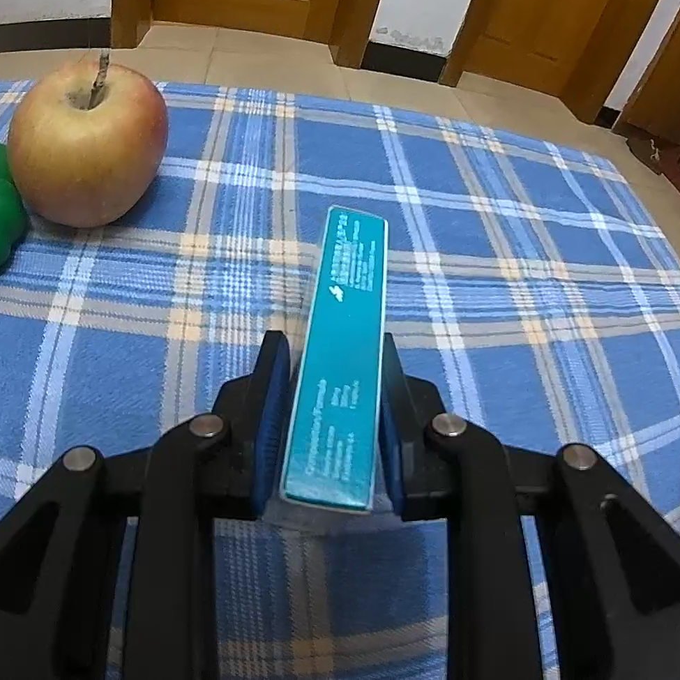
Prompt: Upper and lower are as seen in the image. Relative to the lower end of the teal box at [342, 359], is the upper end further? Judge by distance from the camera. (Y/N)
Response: Y

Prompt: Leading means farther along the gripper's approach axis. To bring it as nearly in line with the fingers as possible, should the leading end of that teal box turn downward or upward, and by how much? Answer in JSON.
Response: {"turn": "down", "degrees": 27}

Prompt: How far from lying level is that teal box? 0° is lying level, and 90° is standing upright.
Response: 3°

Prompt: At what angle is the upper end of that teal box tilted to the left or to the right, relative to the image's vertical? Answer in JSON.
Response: {"direction": "right", "degrees": 6}

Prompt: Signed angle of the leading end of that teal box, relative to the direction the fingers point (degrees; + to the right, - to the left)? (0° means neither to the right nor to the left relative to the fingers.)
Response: 7

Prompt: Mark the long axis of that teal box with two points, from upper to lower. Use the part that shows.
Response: [357, 208] and [325, 508]

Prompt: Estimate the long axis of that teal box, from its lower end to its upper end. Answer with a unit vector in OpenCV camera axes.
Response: [0.09, -0.82, 0.56]

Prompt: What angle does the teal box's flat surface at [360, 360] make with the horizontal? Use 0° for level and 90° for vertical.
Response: 5°

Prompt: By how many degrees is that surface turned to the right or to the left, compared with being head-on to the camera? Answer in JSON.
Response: {"direction": "right", "degrees": 13}

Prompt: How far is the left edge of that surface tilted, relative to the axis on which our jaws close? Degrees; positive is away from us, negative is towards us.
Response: -8

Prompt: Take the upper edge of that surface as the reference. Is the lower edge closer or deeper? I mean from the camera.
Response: Closer

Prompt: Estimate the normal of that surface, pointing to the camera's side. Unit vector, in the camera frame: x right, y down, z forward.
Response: [0.16, -0.54, -0.83]

